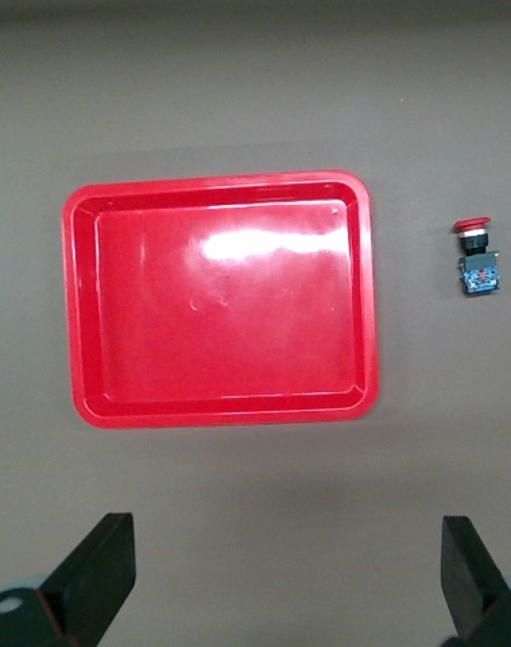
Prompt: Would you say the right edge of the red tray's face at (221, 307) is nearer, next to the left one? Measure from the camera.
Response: yes

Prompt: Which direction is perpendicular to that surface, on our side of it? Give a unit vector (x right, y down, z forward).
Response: (-0.16, 0.03, -0.99)

